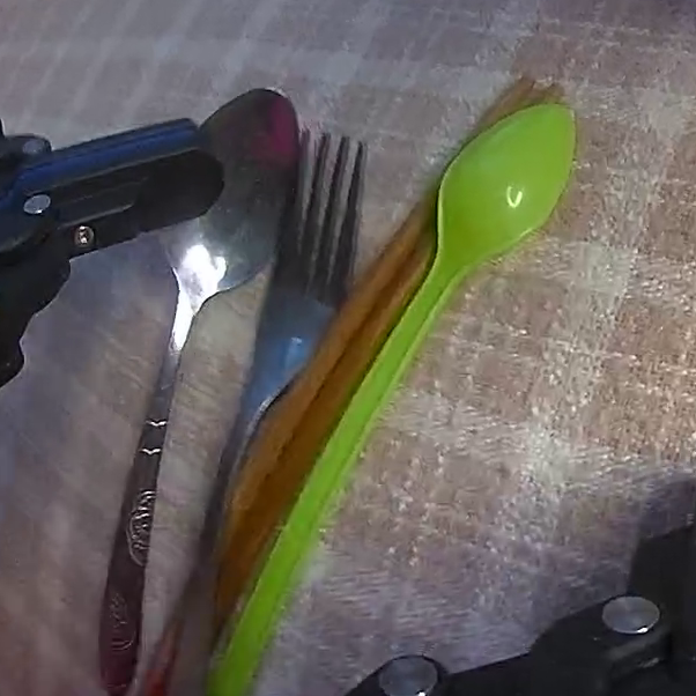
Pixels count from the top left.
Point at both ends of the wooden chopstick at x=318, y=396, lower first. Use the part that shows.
x=207, y=621 and x=456, y=183
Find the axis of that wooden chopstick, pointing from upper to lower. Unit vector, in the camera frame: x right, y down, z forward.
[-0.54, 0.83, 0.11]
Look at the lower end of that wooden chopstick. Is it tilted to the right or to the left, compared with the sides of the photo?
left
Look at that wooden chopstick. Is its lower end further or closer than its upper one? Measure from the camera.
further
